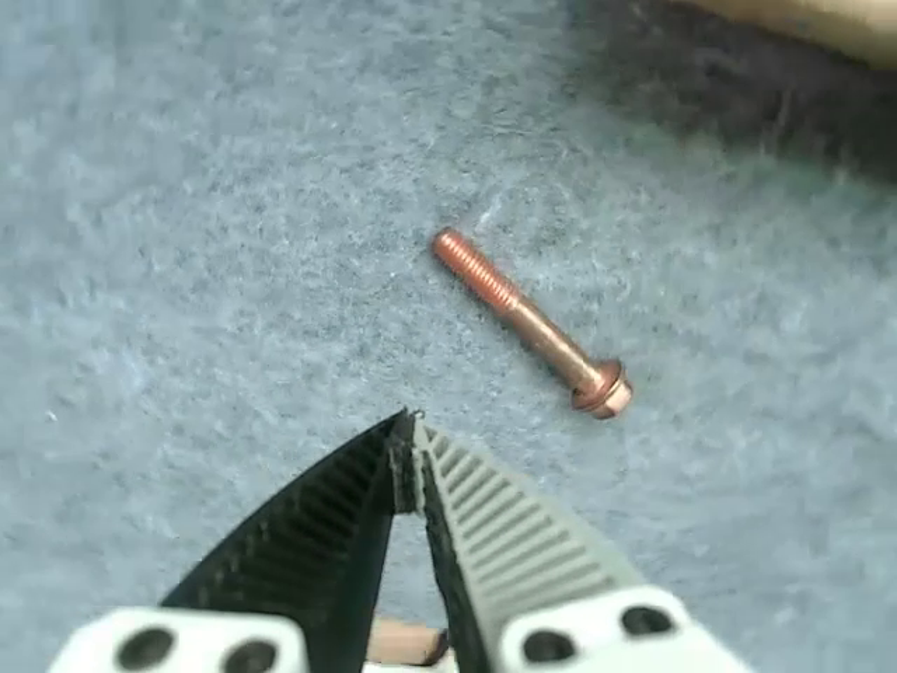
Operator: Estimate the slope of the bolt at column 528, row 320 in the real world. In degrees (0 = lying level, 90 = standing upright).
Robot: 3 deg
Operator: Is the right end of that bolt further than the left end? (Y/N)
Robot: Y
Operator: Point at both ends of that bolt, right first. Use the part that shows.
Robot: column 621, row 410 and column 439, row 233
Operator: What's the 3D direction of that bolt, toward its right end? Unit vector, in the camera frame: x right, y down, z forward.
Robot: (0.72, 0.66, 0.22)
